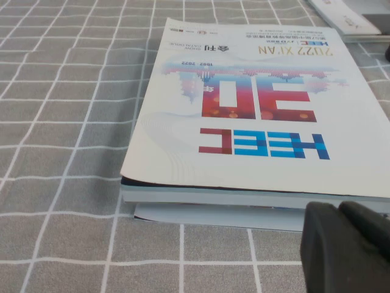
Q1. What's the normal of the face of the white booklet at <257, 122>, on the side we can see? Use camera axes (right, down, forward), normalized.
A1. [-0.03, -0.77, -0.64]

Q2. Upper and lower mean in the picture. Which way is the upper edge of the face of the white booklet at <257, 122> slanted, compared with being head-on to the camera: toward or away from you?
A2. away from me

